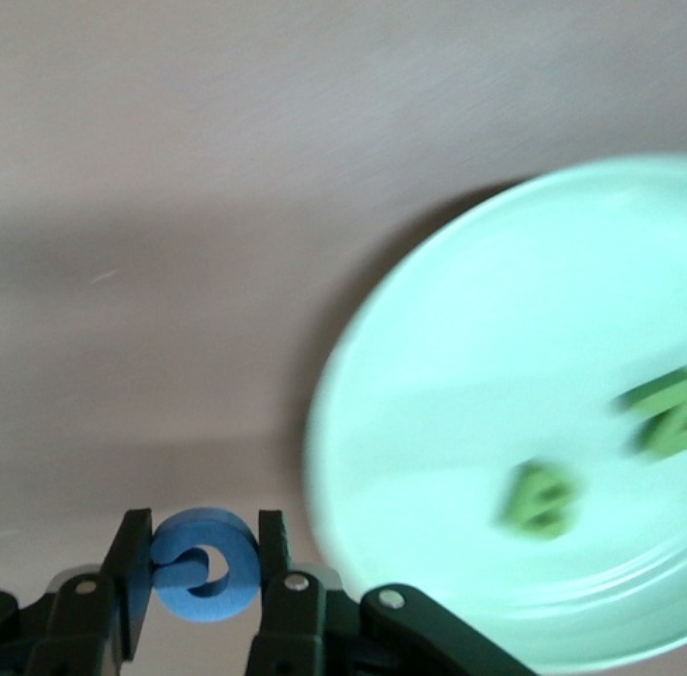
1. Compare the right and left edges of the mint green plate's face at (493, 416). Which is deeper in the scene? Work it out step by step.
Normal (right, down, forward): [0.20, 0.26, -0.95]
Result: The right edge.
